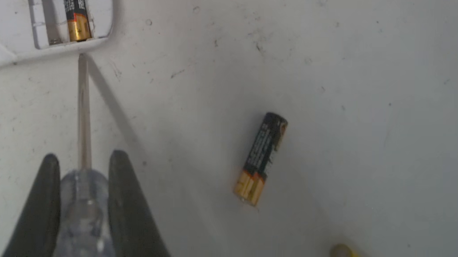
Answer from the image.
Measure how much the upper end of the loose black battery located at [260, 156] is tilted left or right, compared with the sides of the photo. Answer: 22° right
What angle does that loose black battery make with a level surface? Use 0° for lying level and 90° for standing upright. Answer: 2°
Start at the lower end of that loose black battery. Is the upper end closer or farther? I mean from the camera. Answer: farther
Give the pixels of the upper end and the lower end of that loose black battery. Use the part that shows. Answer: [277, 114] and [242, 200]
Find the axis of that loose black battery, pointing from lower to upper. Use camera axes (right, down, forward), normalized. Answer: (0.45, -0.86, 0.25)
